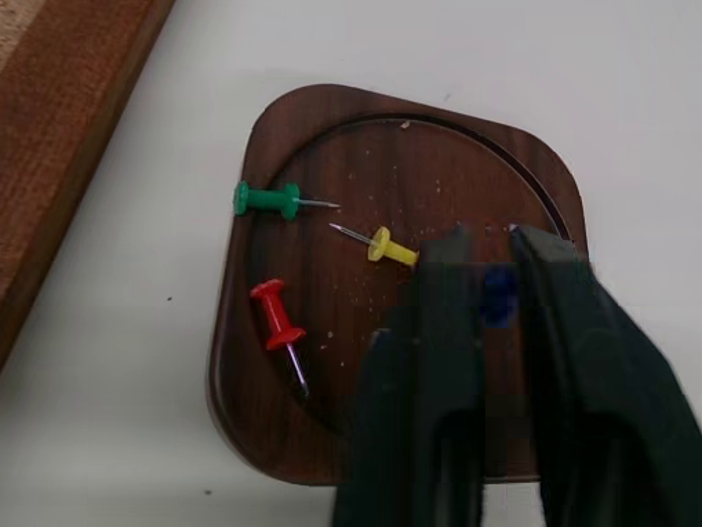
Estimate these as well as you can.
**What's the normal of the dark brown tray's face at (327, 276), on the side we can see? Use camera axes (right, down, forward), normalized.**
x=0.33, y=-0.24, z=-0.91

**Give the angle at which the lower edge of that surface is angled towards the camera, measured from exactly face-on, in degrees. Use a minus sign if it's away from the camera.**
14

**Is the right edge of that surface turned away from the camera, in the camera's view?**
Yes

